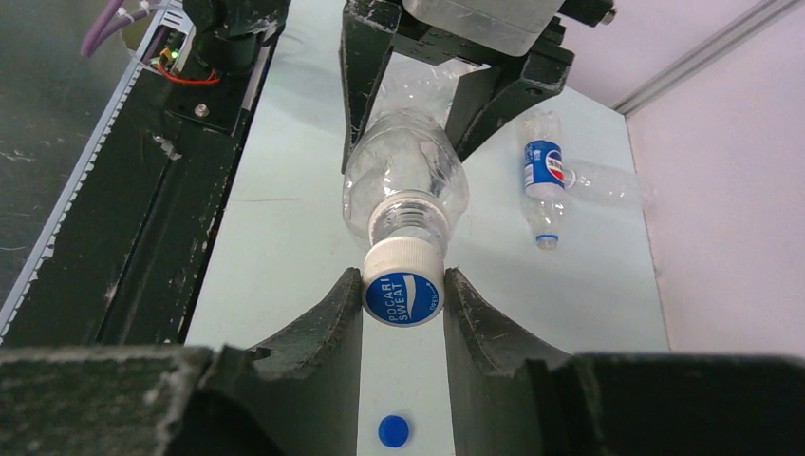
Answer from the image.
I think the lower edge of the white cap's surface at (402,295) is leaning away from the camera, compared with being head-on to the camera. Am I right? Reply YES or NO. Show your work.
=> Normal (right, down, forward): x=-0.04, y=0.49, z=-0.87
Result: YES
